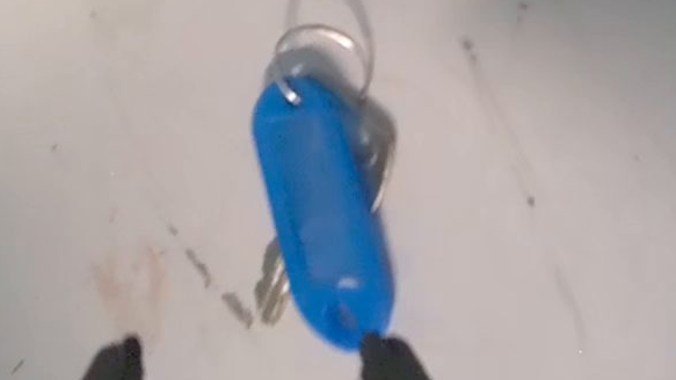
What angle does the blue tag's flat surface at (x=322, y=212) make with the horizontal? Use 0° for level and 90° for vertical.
3°
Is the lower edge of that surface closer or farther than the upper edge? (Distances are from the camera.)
farther
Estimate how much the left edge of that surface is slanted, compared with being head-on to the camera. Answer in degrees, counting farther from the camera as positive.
33
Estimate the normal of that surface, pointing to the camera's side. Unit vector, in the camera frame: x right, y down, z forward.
x=-0.50, y=0.32, z=-0.80
